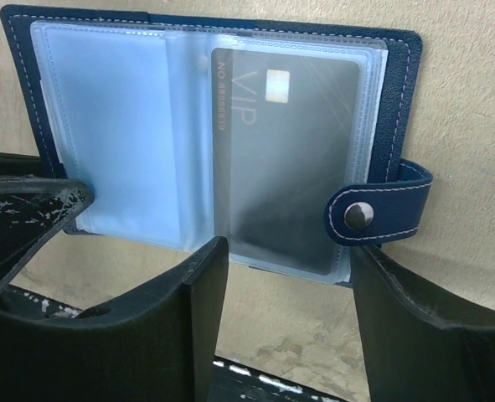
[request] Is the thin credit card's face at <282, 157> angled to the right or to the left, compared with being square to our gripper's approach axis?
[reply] To the left
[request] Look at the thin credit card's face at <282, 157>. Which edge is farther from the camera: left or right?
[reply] The left edge
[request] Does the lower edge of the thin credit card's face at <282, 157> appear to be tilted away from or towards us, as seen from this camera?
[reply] Away from us
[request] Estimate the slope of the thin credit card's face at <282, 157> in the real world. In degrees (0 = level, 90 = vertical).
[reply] 2°
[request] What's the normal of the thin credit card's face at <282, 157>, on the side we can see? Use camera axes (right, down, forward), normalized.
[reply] [-0.40, 0.36, -0.84]
